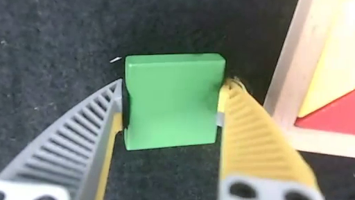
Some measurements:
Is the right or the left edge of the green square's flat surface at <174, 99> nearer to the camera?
left
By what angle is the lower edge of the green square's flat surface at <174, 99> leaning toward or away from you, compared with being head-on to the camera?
away by 32°
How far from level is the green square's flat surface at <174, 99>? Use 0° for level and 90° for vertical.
4°
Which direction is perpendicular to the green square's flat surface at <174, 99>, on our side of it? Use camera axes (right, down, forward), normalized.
(0.15, 0.53, -0.84)
